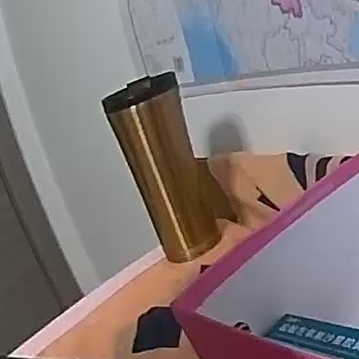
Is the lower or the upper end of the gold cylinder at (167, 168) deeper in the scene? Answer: The lower end
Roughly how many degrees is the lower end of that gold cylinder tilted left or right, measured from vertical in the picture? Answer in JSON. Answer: {"direction": "right", "degrees": 18}
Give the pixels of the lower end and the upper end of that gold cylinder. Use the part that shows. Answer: (198, 256) and (140, 79)
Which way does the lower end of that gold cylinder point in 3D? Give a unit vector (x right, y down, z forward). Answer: (0.33, 0.90, 0.28)
